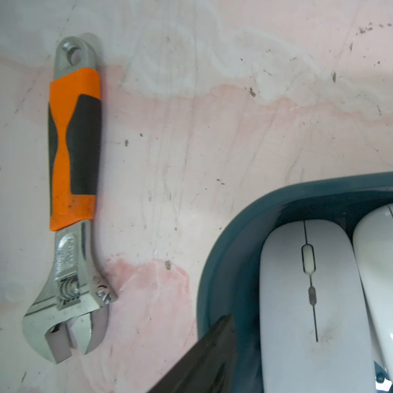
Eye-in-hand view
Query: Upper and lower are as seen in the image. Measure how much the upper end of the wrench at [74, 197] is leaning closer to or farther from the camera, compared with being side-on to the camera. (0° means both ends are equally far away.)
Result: Closer by 2°.
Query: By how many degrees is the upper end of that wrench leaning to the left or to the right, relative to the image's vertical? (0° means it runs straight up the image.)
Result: Right by 1°.
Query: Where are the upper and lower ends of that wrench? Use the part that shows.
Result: [76, 36] and [72, 358]
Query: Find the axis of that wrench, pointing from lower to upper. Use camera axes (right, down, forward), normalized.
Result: x=0.02, y=-1.00, z=-0.02
